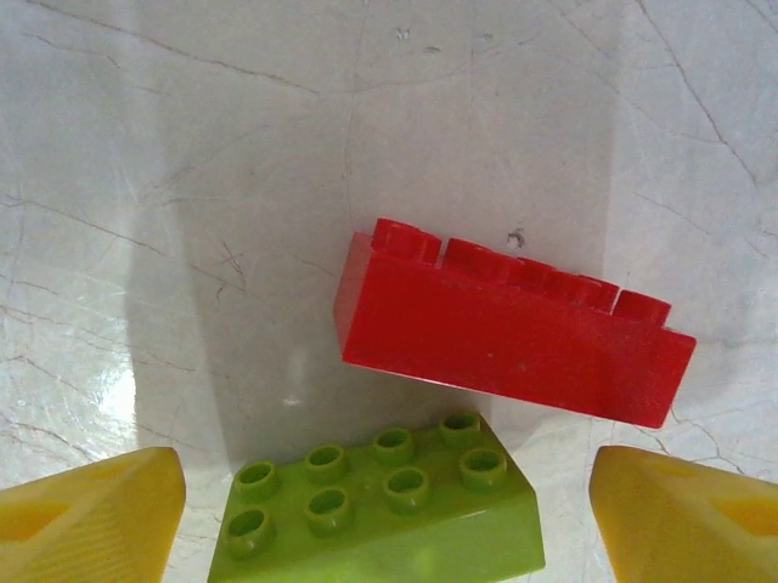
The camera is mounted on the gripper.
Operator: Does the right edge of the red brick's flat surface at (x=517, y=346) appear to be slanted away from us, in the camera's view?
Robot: Yep
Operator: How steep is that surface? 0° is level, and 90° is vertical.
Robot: 0 degrees
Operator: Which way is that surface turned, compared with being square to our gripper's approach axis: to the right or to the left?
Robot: To the right
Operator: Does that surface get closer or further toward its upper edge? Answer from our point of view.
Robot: Closer
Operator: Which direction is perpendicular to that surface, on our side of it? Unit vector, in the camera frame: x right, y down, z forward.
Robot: [0.16, 0.23, -0.96]
